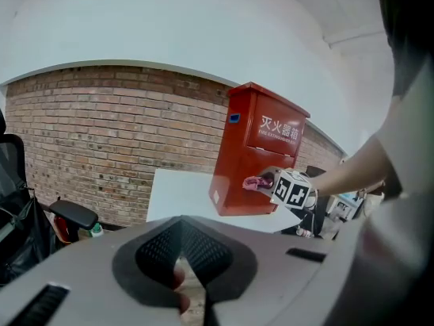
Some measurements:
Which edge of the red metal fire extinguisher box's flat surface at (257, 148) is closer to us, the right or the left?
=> left
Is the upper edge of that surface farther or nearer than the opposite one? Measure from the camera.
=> nearer
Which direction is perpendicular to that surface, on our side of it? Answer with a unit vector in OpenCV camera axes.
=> (0.34, 0.30, -0.89)
